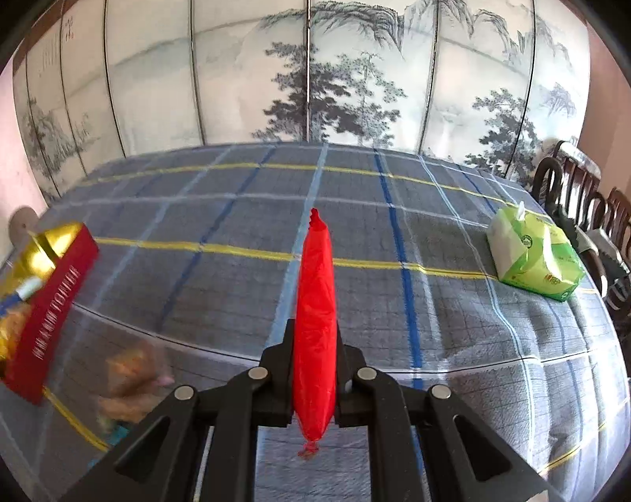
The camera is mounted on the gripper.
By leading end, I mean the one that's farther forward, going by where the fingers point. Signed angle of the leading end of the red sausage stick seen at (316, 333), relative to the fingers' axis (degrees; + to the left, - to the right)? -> -2
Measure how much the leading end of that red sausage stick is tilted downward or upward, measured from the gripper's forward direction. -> 35 deg upward
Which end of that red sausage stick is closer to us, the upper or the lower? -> the lower end
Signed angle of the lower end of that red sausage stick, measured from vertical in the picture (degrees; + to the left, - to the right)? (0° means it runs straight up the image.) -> 2
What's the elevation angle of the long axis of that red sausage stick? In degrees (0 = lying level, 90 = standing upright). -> 5 deg
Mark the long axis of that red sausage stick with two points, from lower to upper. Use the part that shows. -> (312, 455) and (319, 208)
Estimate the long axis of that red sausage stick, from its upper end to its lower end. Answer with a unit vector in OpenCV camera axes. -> [-0.02, 0.74, -0.67]
